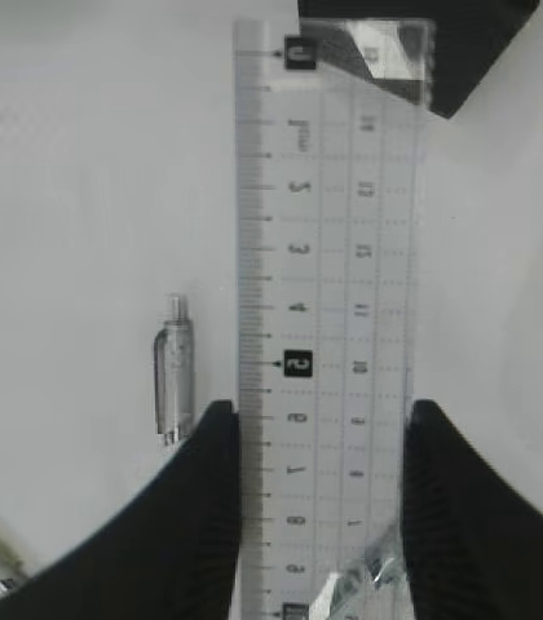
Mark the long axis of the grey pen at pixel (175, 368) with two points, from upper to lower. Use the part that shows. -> (175, 295) and (175, 444)
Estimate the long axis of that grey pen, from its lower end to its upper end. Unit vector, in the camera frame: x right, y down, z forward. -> [0.00, -1.00, -0.03]
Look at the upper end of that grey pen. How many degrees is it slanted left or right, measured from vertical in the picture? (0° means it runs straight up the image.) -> 0 degrees
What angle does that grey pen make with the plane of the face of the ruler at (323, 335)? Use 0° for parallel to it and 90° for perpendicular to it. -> 12 degrees
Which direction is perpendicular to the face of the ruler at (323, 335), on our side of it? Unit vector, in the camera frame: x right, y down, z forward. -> [-0.06, 0.24, -0.97]
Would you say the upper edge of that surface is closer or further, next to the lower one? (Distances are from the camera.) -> closer
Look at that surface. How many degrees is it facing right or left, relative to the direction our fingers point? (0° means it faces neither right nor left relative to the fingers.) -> 1 degree left
